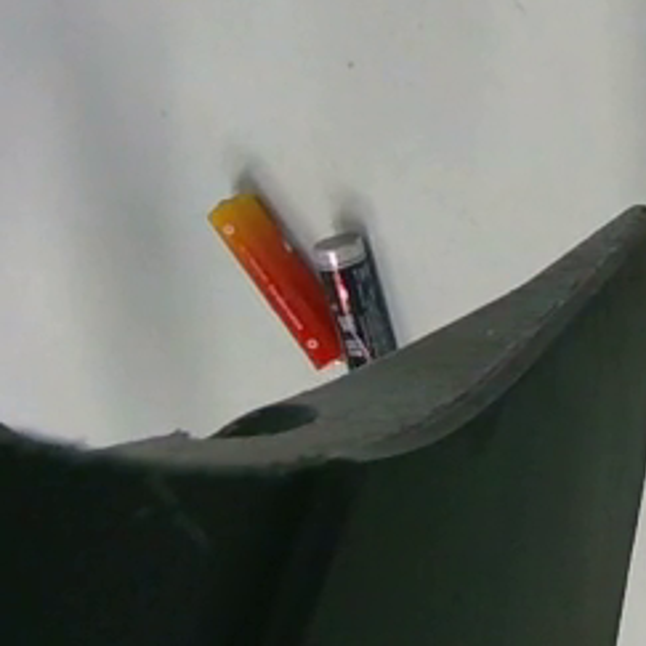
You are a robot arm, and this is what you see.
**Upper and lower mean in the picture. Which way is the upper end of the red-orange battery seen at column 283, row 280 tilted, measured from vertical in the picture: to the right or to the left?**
Left.

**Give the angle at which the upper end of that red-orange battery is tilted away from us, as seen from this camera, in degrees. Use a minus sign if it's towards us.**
5

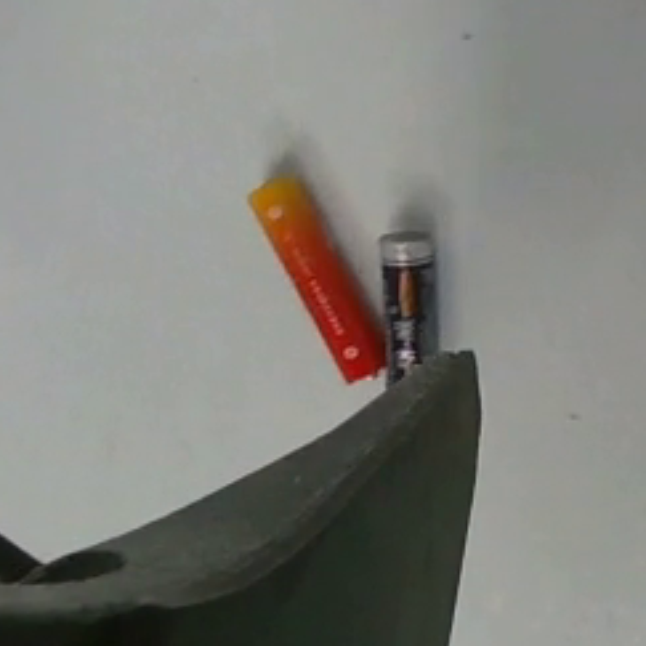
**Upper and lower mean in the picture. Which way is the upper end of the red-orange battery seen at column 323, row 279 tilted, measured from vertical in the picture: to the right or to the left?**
Left.

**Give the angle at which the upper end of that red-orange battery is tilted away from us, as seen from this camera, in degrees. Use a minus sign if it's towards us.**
3

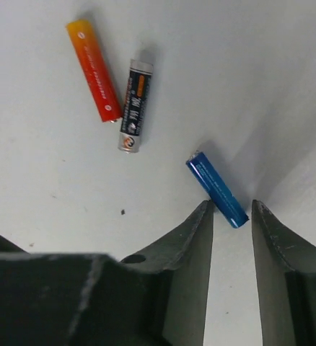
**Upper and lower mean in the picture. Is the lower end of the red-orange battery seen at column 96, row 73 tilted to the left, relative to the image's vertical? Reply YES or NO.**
NO

